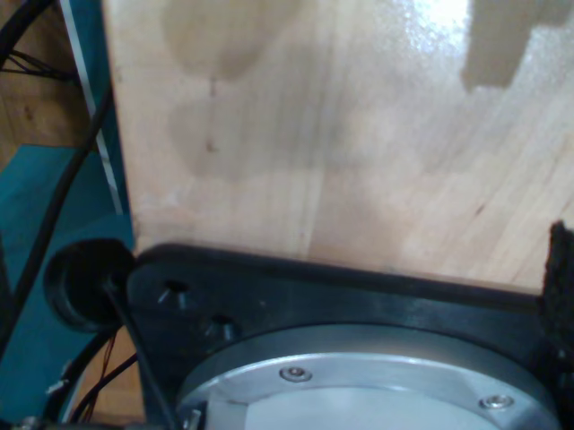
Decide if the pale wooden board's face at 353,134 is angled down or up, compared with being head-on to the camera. down
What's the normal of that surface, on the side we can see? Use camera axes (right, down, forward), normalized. x=-0.09, y=0.68, z=-0.73
